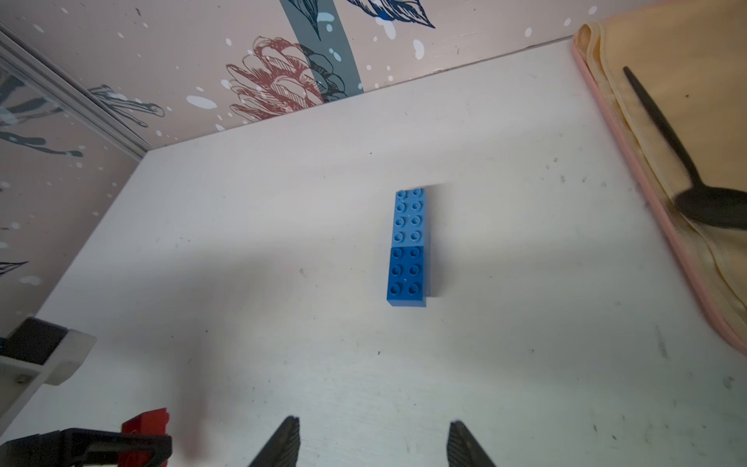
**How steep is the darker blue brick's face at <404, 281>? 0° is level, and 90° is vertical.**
5°

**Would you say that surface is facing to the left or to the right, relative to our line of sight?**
to the left

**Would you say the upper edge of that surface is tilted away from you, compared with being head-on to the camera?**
yes

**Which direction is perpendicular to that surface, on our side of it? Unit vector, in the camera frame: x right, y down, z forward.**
x=-0.31, y=-0.30, z=-0.90

